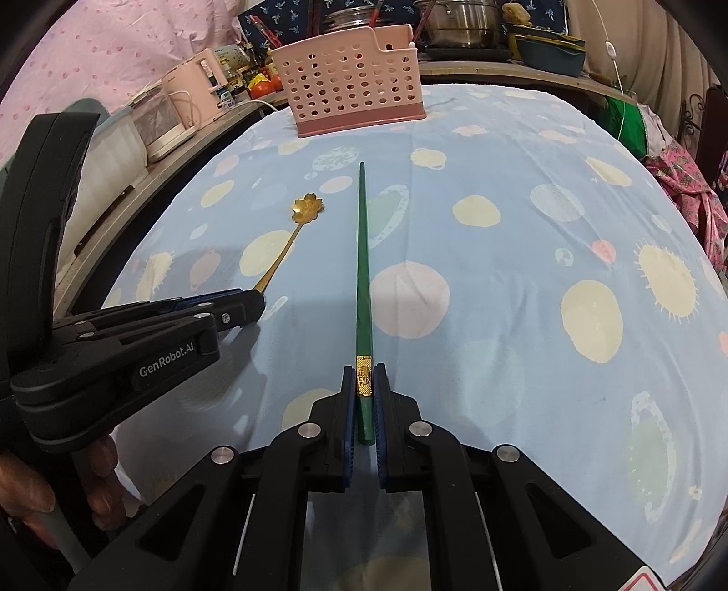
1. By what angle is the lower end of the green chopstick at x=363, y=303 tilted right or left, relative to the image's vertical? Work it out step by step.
Ends: lower x=365, y=444; upper x=361, y=162
Result: 1° right.
